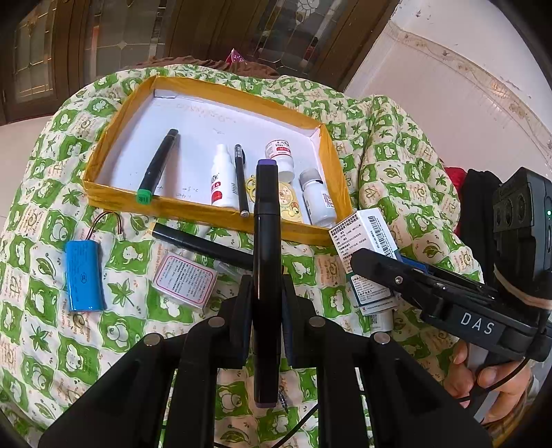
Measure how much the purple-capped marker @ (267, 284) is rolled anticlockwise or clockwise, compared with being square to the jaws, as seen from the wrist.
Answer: 0 degrees.
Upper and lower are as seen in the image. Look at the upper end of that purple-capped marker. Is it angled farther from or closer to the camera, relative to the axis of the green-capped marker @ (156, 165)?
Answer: Closer.
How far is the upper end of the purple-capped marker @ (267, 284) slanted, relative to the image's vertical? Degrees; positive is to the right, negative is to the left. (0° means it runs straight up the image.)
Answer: 0
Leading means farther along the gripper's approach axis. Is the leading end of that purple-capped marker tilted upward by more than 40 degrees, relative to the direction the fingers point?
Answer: Yes.
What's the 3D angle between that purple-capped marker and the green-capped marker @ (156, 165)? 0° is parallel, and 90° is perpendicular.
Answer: 31 degrees.
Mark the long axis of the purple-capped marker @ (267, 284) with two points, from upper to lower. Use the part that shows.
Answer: (266, 159) and (267, 407)
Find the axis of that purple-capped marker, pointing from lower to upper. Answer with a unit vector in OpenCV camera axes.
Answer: x=-0.02, y=-0.97, z=0.24
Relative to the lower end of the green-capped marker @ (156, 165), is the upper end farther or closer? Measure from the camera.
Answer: Farther.
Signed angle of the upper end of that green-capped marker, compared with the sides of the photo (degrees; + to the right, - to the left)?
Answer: 24
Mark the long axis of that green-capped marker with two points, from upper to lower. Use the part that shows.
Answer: (174, 128) and (141, 204)
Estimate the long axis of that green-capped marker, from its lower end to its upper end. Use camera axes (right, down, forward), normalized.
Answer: x=-0.21, y=-0.72, z=0.66
